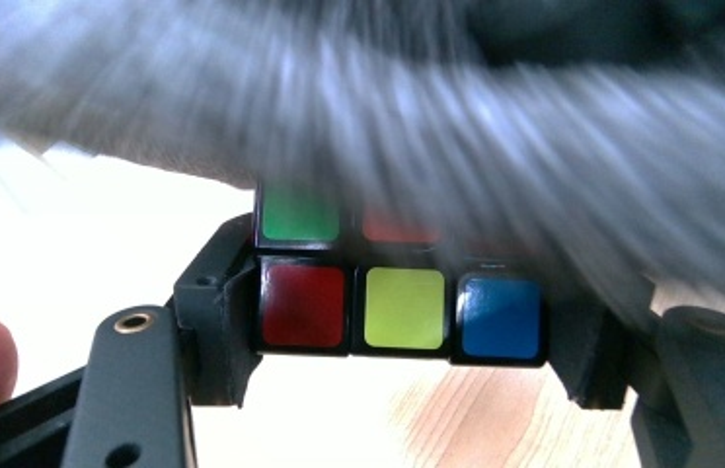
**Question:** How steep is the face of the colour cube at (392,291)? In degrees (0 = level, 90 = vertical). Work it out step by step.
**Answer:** Normal (right, down, forward): (-0.02, 0.06, -1.00)
Up: (-0.29, -0.61, -0.74)
Result: 45 degrees.

